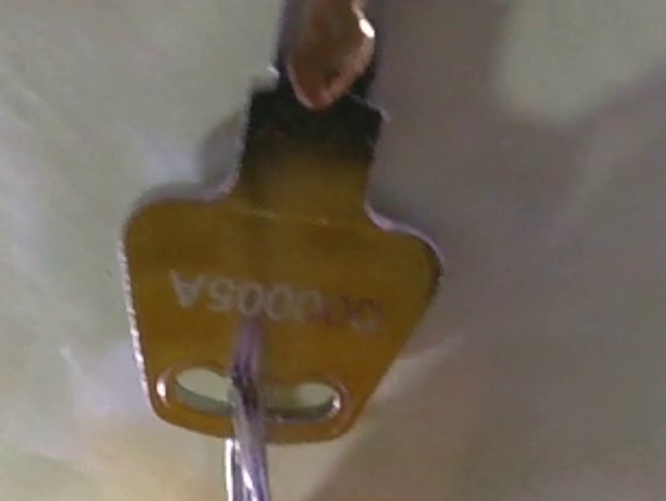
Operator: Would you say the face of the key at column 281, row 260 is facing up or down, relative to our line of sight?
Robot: Down
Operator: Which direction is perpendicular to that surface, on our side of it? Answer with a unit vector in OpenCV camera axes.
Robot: (0.03, 0.51, -0.86)
